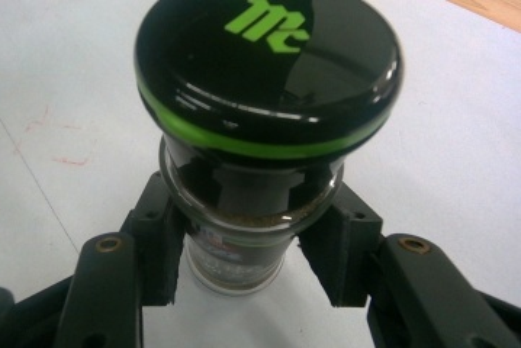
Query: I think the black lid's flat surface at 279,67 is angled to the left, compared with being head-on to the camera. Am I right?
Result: nope
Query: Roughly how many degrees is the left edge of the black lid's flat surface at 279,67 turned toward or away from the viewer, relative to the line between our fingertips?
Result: 0°
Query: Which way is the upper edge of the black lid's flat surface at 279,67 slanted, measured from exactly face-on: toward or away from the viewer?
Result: away
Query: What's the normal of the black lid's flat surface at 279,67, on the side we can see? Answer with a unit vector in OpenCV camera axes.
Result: (0.13, -0.50, -0.85)
